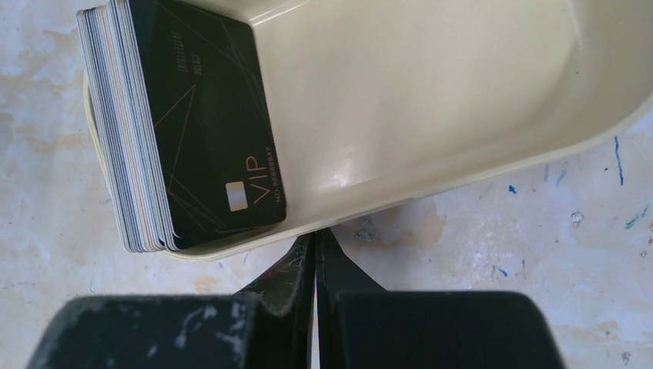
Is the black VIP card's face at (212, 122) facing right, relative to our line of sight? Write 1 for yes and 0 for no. 1
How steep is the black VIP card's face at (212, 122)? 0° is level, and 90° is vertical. 69 deg
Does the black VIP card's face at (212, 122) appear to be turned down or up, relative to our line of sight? up
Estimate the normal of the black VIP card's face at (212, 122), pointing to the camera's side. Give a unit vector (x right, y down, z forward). (0.81, -0.17, -0.56)
